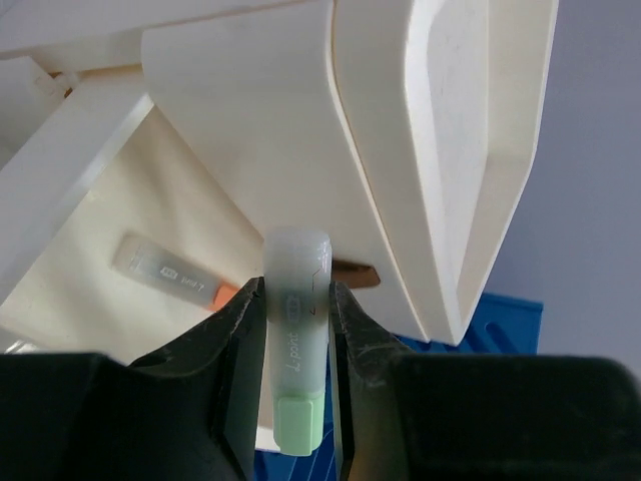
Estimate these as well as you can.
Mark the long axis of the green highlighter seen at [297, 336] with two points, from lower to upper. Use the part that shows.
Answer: [297, 456] and [298, 228]
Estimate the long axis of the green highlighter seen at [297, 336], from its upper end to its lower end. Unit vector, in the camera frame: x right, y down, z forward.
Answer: (-0.03, 0.90, 0.43)
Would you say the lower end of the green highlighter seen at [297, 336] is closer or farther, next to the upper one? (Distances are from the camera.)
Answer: farther
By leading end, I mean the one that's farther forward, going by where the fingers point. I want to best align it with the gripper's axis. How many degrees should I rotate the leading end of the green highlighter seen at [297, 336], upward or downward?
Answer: turn it down by 65 deg
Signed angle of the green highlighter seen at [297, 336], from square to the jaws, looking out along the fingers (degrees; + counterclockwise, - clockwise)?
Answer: -1
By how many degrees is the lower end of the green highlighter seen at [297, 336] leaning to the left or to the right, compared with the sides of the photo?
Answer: 0 deg
